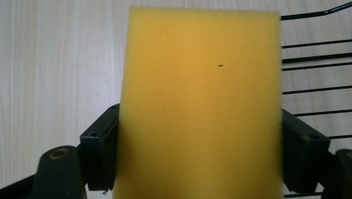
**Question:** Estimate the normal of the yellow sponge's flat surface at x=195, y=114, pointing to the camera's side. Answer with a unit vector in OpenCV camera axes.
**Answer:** (0.03, -0.03, -1.00)

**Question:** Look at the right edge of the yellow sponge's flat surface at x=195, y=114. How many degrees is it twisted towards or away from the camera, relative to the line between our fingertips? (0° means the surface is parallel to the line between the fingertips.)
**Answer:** away from the camera by 1 degree

